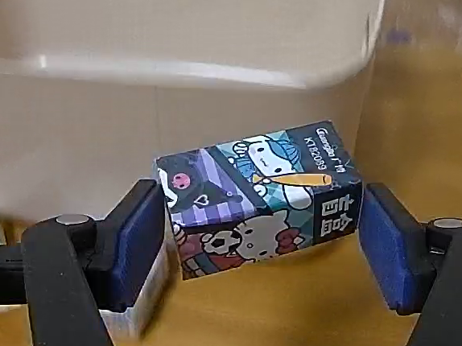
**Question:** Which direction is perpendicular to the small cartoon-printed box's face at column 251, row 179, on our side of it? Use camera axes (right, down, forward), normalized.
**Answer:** x=-0.06, y=-0.65, z=-0.76

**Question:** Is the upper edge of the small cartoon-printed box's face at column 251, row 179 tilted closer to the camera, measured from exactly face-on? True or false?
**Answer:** False.

